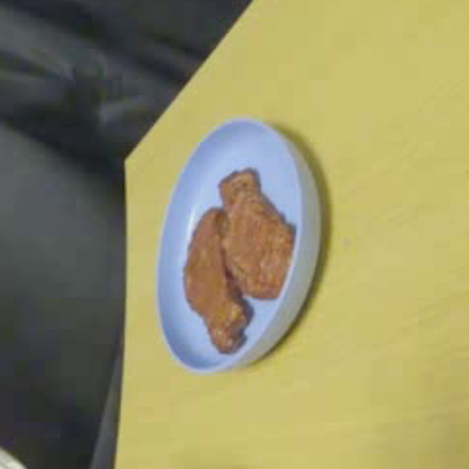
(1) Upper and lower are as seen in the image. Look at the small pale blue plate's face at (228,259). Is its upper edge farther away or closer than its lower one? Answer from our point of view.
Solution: Farther away
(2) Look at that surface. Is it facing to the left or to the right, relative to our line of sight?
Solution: Left
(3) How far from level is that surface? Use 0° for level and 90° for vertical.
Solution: 1°
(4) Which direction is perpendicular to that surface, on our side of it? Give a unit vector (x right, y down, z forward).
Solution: (-0.81, -0.30, -0.51)
